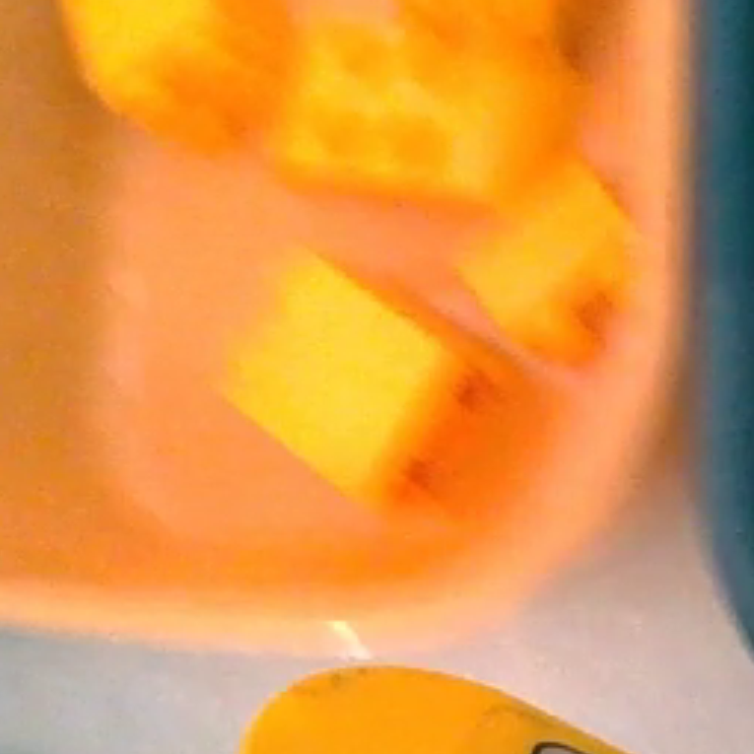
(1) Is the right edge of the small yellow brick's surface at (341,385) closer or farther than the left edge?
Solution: closer
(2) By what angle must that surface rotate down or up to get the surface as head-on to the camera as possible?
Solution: turn it down by 8°
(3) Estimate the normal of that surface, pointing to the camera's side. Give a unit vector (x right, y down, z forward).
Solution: [-0.50, -0.12, -0.86]
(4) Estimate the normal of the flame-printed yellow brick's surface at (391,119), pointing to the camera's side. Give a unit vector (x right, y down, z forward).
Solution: [-0.49, -0.05, -0.87]
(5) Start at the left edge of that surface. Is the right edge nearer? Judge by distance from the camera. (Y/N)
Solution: Y
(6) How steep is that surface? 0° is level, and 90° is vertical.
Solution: 5°
